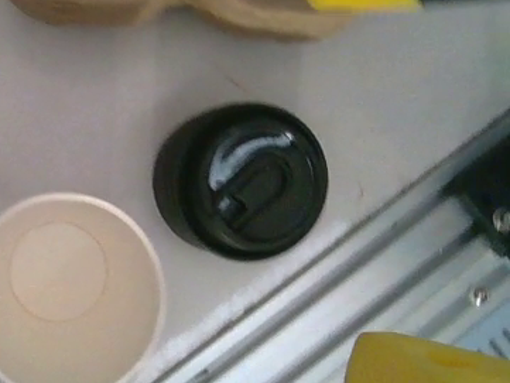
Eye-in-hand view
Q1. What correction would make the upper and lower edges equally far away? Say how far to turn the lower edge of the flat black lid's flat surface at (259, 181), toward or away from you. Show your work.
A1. Normal (right, down, forward): [0.44, 0.04, -0.90]
Result: turn it toward me by 2 degrees

